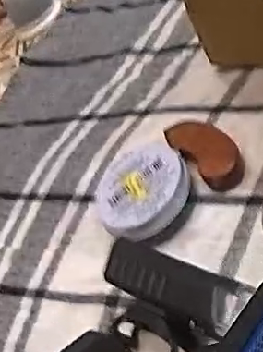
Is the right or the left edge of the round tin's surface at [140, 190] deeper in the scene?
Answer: Left.
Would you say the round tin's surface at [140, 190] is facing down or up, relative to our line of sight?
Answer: Up.
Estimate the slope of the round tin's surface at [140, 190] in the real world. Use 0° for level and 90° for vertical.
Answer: 1 degree.
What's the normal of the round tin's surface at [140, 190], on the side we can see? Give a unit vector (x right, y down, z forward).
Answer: (-0.49, -0.60, -0.63)
